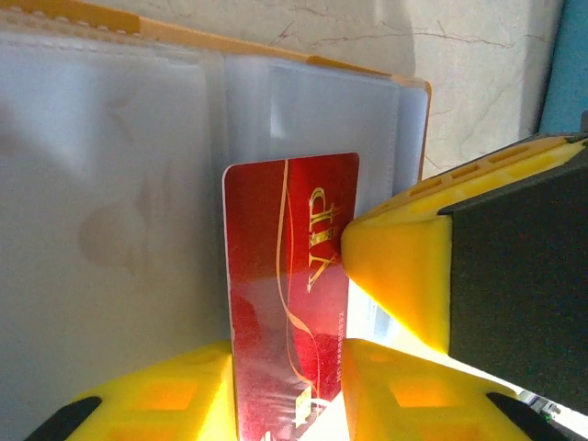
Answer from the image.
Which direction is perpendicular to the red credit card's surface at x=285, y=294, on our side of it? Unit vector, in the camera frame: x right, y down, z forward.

[0.71, 0.18, -0.68]

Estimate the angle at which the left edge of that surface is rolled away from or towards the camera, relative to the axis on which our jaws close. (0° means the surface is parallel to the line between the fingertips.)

towards by 44°

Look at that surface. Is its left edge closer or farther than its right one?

closer

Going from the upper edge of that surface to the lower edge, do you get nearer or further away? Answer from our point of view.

further away

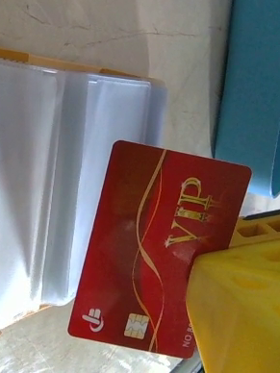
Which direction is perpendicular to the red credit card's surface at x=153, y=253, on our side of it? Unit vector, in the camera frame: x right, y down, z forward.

[0.17, 0.29, -0.94]

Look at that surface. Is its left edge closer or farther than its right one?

closer

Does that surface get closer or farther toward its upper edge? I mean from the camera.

closer

